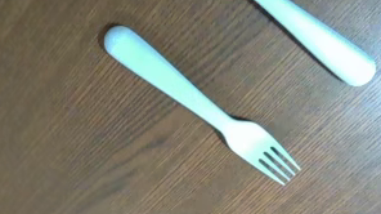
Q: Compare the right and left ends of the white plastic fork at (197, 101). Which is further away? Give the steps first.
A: Ends: right (294, 175); left (106, 33)
Axis, left to right (right, down, forward): x=0.78, y=0.59, z=0.24
Result: Right.
